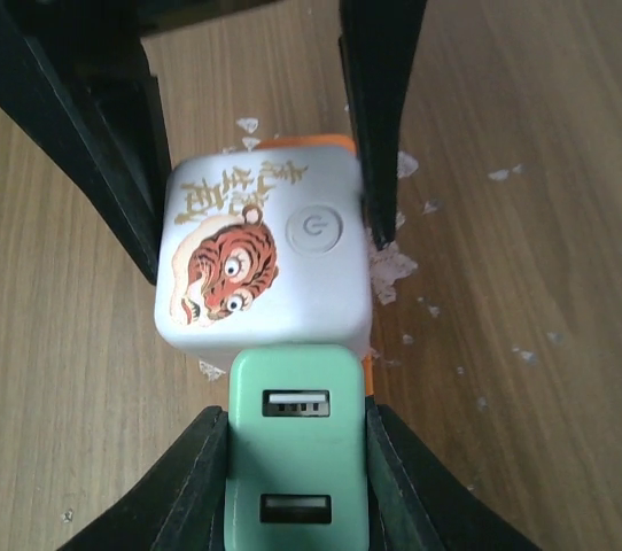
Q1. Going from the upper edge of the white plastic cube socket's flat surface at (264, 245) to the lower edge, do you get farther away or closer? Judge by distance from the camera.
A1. closer

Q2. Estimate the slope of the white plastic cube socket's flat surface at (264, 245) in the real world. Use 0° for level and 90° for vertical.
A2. 3°

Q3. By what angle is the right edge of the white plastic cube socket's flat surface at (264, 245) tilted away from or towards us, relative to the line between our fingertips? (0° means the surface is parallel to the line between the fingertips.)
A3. 5° towards us

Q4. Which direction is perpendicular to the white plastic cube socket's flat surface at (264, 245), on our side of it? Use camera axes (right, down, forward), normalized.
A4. x=-0.06, y=-0.34, z=-0.94

